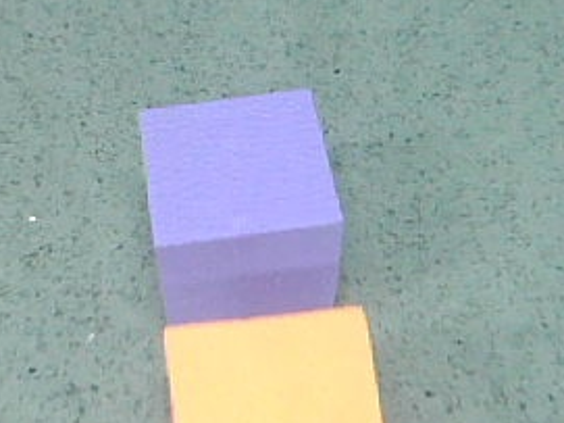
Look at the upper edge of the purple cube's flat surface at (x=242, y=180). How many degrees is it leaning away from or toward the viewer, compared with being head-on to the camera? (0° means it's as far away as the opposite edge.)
away by 41°
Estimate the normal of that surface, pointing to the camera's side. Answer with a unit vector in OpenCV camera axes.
(-0.01, -0.63, -0.78)
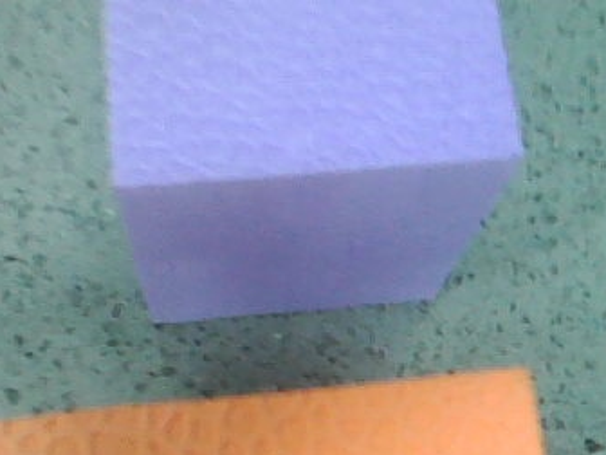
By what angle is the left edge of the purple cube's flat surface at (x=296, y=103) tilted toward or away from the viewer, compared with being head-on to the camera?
toward by 3°
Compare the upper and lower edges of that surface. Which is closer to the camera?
lower
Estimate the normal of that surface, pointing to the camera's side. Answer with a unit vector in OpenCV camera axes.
(0.06, -0.44, -0.90)
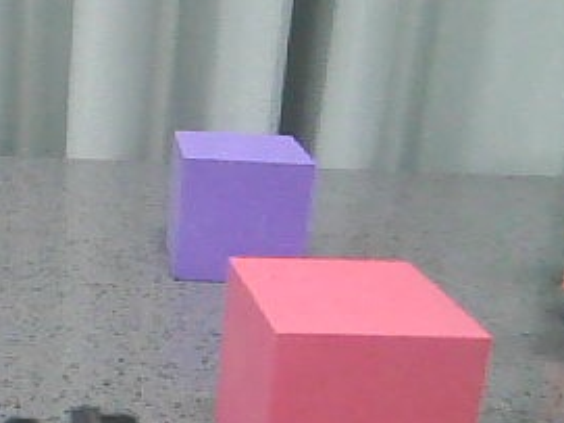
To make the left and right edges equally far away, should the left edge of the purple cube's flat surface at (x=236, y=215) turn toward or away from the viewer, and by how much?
turn it away from the viewer by 8°
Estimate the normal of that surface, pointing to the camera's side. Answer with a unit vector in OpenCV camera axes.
(0.17, 0.30, -0.94)
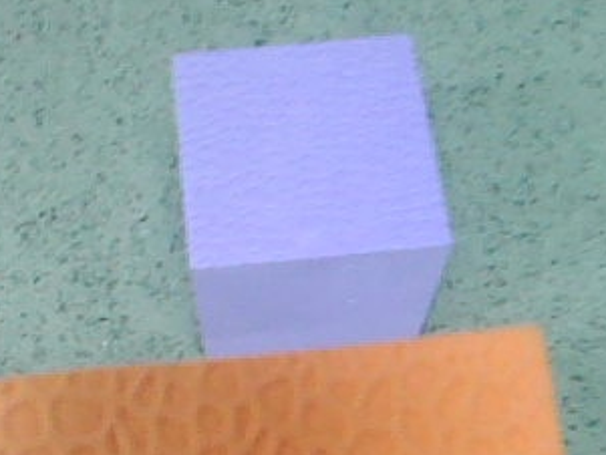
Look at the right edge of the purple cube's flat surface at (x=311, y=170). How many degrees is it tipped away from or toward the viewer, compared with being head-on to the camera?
away by 2°
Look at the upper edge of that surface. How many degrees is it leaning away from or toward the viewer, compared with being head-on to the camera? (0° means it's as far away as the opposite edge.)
away by 33°
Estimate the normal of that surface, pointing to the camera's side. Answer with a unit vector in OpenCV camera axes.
(0.02, -0.50, -0.87)
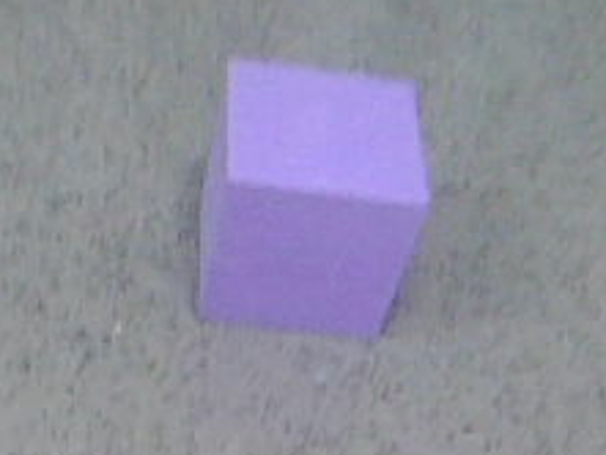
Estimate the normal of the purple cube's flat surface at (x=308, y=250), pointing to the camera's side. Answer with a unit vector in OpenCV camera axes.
(0.04, 0.68, -0.74)
